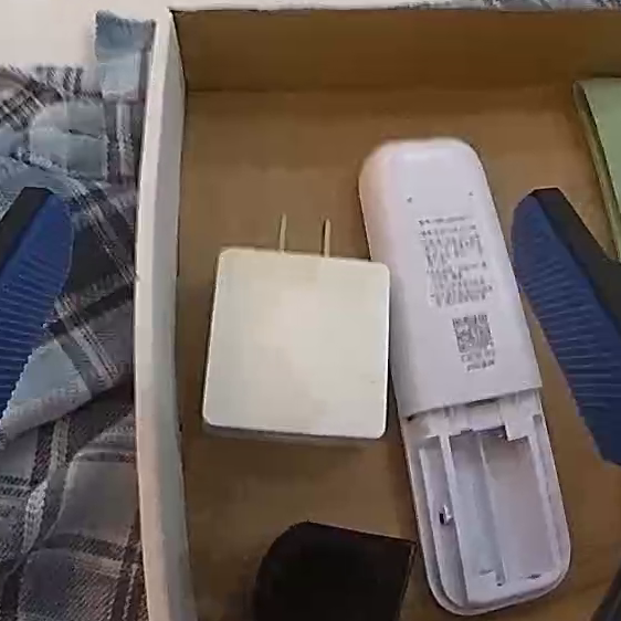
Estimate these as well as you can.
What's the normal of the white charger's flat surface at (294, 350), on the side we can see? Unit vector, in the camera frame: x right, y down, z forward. [0.15, -0.31, -0.94]
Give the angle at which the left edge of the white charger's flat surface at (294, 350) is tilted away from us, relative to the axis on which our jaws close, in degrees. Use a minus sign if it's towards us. -6
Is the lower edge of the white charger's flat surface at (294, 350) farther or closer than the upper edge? Closer.
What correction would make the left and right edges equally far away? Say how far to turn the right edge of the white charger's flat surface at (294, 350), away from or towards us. Turn it 7° towards us.
